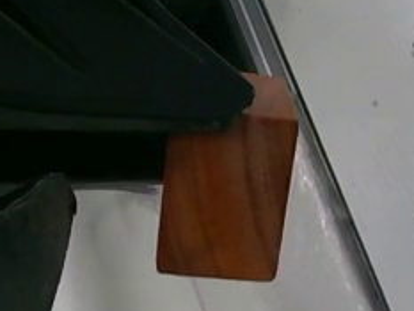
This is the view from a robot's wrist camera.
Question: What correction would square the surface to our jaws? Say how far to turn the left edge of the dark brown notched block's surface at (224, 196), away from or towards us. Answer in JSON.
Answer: {"turn": "away", "degrees": 5}

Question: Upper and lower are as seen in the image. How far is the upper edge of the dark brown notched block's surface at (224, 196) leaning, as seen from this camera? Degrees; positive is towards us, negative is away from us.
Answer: 22

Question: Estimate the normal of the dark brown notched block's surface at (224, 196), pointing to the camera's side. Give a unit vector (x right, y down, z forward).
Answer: [-0.02, 0.32, -0.95]

